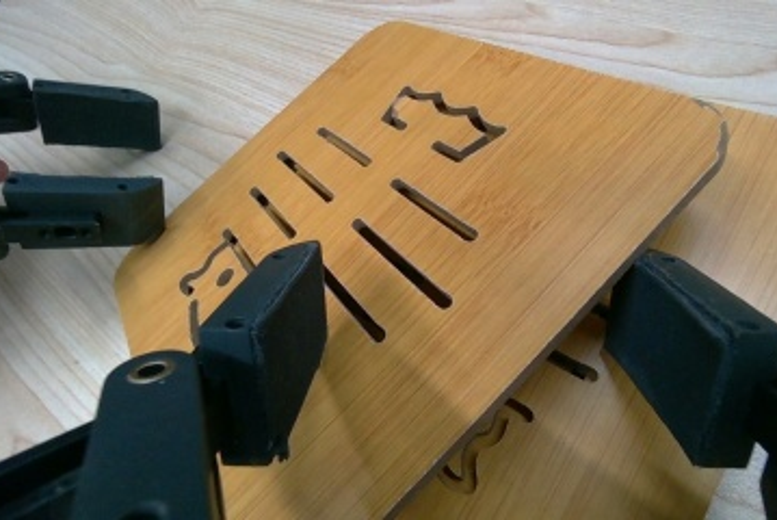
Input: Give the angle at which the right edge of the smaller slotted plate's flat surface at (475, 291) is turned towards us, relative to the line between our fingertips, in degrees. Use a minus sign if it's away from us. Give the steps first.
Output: Normal (right, down, forward): (-0.44, -0.49, -0.75)
Line between the fingertips: (1.00, 0.01, -0.08)
Result: 23
